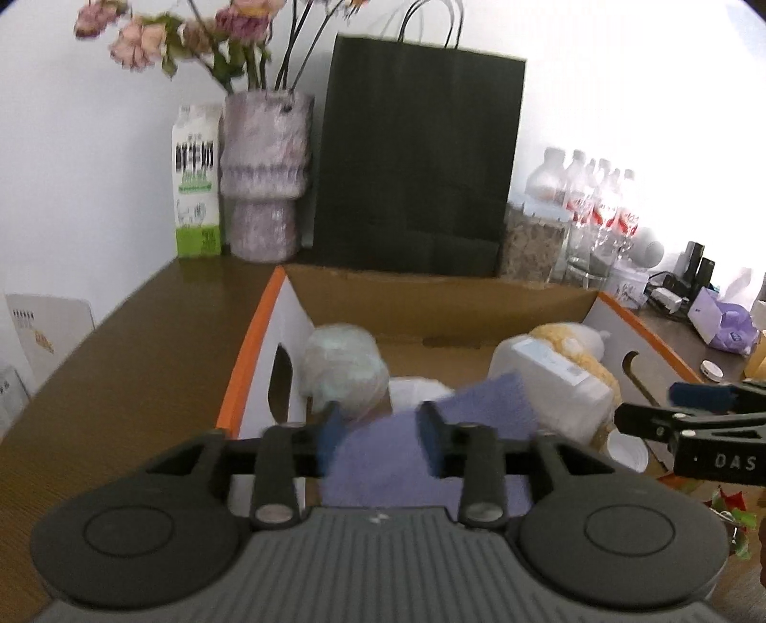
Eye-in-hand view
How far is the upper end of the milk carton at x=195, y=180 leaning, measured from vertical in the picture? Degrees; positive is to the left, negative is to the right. 1
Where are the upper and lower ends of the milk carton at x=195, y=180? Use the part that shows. x=196, y=105 and x=200, y=256
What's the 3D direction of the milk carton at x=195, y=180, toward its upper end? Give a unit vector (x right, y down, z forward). [0.09, -0.89, -0.45]
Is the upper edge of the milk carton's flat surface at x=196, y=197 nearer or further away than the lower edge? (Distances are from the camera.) nearer
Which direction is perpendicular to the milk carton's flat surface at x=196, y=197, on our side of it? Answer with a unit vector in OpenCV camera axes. [0.27, 0.46, -0.85]
